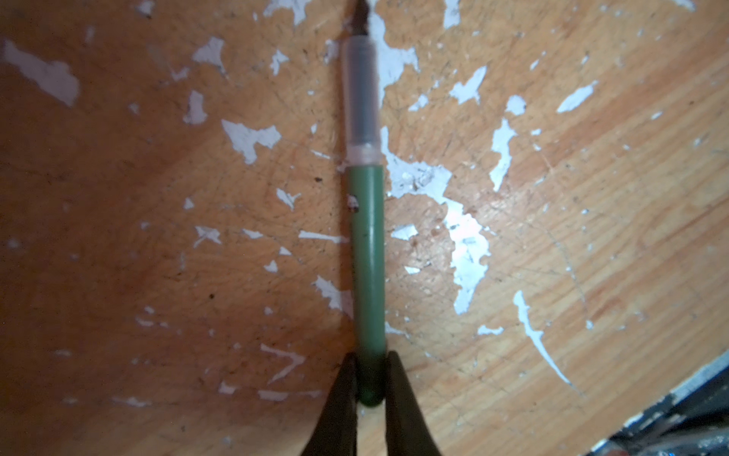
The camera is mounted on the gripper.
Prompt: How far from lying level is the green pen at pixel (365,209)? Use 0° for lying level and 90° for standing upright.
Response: 3 degrees

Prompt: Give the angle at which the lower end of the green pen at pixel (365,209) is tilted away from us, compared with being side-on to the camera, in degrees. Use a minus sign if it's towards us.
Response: 7

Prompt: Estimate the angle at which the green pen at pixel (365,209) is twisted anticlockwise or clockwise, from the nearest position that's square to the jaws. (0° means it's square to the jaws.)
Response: 2 degrees anticlockwise

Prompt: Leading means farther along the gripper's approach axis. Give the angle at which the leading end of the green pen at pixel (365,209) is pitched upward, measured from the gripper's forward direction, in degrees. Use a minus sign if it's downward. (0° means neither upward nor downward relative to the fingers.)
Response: 70

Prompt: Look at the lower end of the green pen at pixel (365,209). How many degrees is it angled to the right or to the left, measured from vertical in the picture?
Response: 2 degrees right

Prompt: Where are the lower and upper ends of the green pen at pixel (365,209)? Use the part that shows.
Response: (373,406) and (357,0)

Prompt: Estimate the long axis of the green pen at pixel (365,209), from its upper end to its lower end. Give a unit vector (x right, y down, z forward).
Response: (0.04, 0.99, 0.15)

